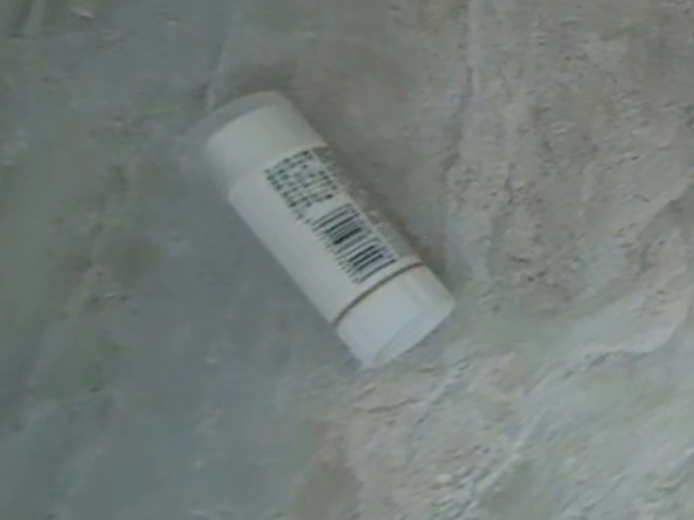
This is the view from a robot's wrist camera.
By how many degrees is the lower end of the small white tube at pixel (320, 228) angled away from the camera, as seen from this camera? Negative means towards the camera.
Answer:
-20
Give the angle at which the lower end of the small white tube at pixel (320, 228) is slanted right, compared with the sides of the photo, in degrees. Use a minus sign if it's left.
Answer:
40
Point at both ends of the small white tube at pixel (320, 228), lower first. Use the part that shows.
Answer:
(416, 343) and (220, 108)
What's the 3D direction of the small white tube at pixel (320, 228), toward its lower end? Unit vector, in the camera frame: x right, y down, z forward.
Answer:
x=0.56, y=0.76, z=-0.32
